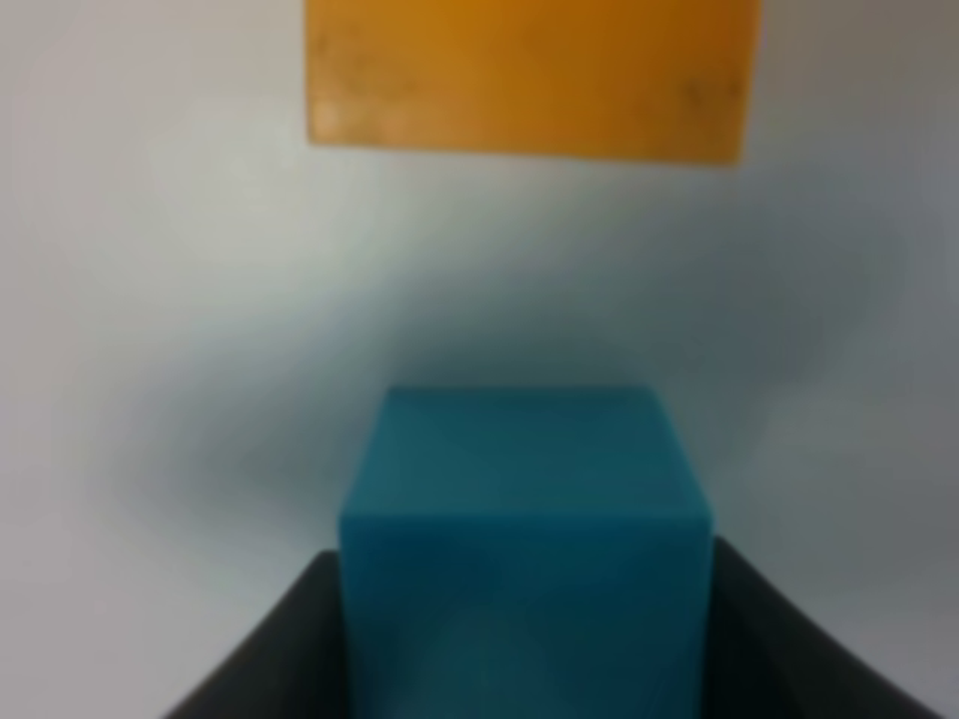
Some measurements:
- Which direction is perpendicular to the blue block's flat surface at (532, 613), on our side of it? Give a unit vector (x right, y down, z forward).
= [0.00, 0.25, -0.97]
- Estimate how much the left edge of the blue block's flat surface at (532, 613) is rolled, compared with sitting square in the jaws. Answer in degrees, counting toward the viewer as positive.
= 0
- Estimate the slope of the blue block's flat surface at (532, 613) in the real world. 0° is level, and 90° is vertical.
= 1°.
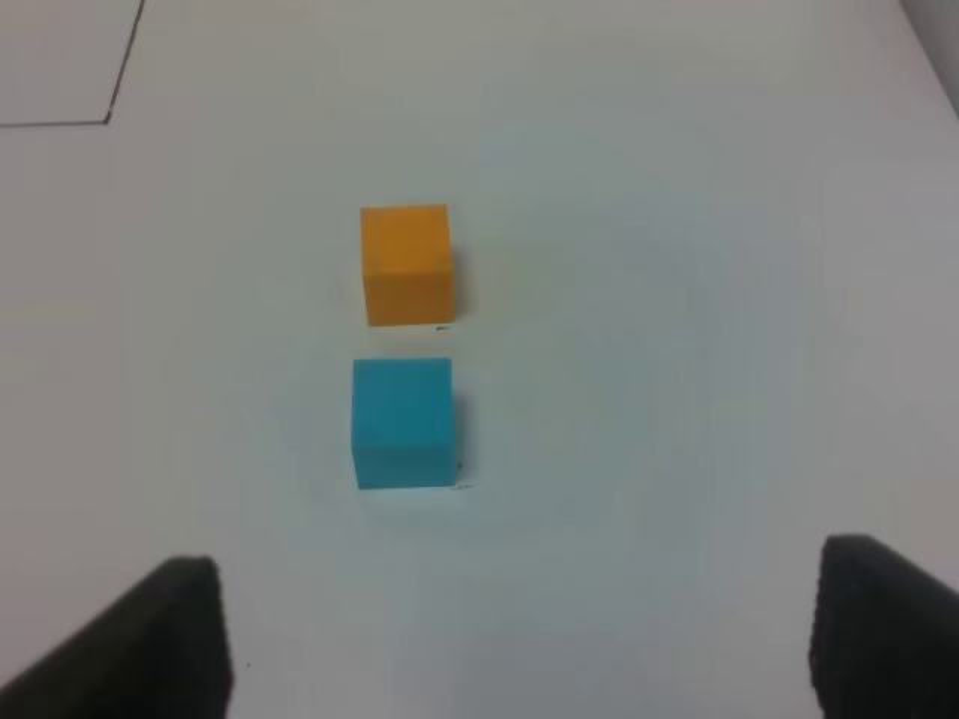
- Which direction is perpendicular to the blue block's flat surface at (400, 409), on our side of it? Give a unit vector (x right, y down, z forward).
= [0.04, -0.50, -0.86]
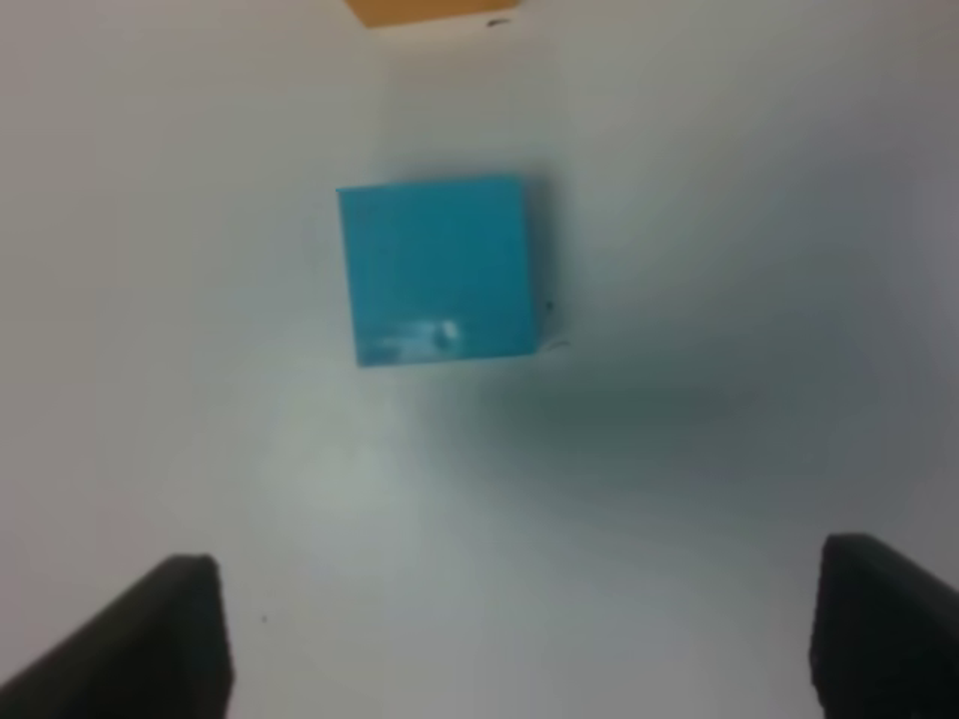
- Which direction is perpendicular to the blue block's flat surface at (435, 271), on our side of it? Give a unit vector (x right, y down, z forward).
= [-0.05, 0.11, -0.99]
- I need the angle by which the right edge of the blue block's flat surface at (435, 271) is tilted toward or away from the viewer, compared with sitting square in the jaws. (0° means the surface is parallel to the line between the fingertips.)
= Toward by 3°.
